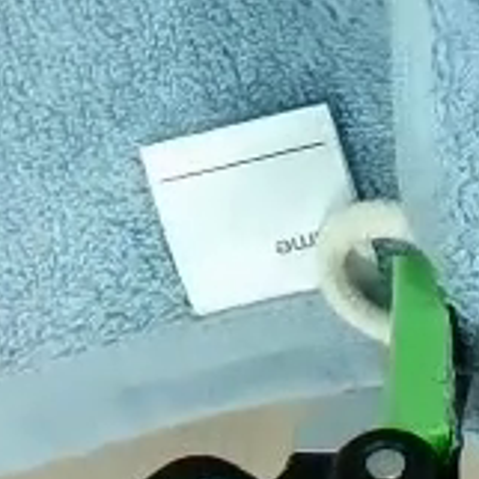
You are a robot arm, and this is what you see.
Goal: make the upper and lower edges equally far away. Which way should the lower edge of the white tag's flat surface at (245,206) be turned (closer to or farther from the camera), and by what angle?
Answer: Turn it 26 deg closer to the camera
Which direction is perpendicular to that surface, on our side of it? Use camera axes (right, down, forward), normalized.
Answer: x=-0.09, y=0.46, z=-0.88
